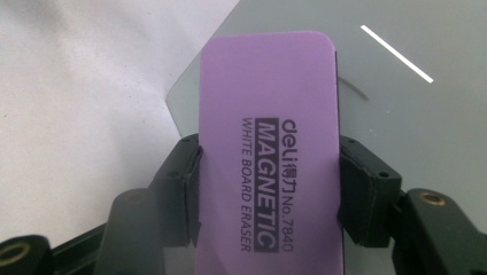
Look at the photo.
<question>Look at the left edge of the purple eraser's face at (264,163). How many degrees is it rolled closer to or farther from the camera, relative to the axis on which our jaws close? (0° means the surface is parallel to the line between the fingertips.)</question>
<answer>farther from the camera by 8°</answer>
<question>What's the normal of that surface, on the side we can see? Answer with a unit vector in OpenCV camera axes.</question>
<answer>[-0.12, -0.14, -0.98]</answer>
